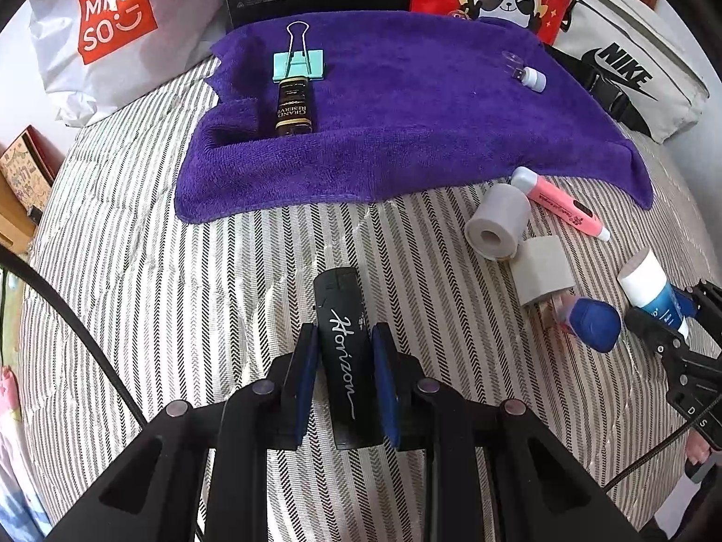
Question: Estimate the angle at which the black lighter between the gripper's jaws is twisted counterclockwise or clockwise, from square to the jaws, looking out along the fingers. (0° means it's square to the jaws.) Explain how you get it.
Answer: Ends: upper [335, 268]; lower [359, 448]
Axis, lower to upper (right, down, forward): [-0.15, -0.91, 0.39]
Fingers: [-0.07, -0.30, 0.95]
Result: 9° counterclockwise.

